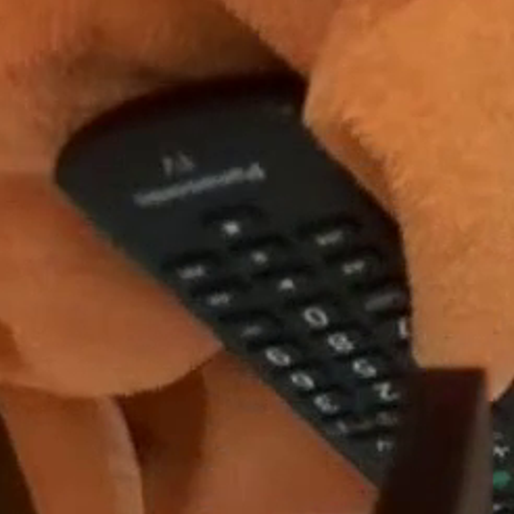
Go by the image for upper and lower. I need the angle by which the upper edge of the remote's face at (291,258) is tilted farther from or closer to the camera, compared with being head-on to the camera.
closer to the camera by 52°
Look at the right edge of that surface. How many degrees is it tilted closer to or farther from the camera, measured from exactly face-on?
closer to the camera by 7°
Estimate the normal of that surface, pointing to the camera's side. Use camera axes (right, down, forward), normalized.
(-0.09, 0.79, -0.61)
